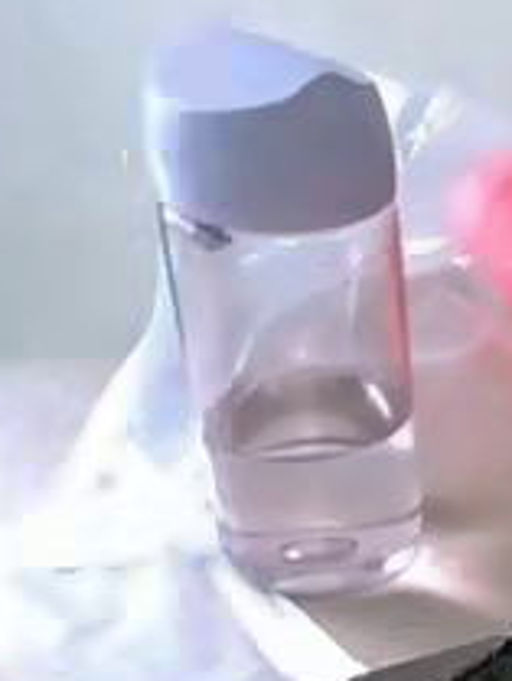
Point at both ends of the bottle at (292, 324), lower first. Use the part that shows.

(334, 592) and (247, 27)

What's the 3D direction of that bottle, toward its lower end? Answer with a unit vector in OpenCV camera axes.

(0.12, 0.95, 0.29)

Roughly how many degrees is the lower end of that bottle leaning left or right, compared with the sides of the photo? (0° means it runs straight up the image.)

9 degrees right

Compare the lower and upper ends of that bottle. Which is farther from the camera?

Lower

